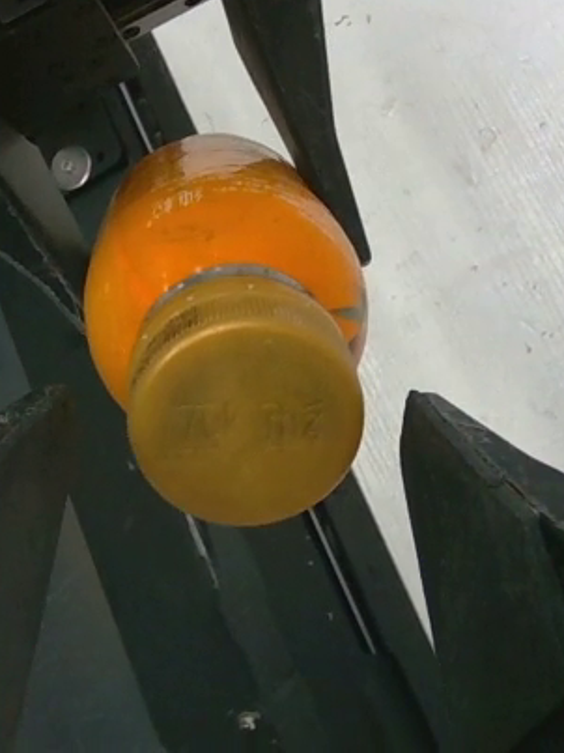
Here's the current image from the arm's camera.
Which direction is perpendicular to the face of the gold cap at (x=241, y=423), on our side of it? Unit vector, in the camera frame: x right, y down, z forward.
[0.09, 0.40, -0.91]

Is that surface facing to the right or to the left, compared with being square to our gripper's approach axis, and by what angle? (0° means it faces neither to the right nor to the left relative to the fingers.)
4° right

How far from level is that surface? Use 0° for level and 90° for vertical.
36°

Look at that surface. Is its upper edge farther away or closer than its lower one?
Closer

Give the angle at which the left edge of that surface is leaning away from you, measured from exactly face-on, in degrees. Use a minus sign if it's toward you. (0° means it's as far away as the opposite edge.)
-3

